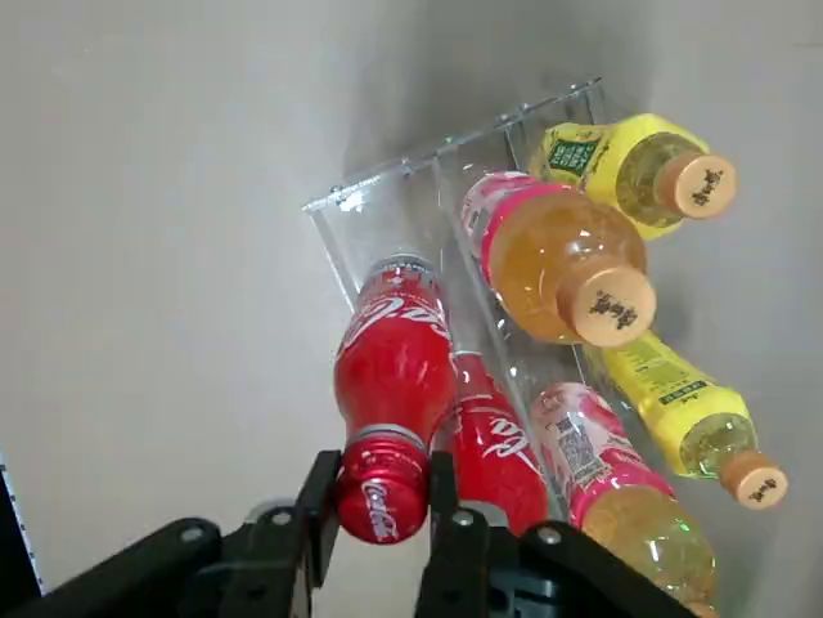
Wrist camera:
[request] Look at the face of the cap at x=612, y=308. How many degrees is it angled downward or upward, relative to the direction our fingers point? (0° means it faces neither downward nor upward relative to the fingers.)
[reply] 11 deg downward.
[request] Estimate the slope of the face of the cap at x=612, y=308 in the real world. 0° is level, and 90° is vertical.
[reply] 1 deg.
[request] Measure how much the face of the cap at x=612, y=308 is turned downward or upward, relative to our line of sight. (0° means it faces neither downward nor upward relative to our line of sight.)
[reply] 19 deg downward.
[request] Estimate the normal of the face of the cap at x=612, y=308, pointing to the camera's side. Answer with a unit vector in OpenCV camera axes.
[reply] x=0.01, y=0.30, z=-0.95
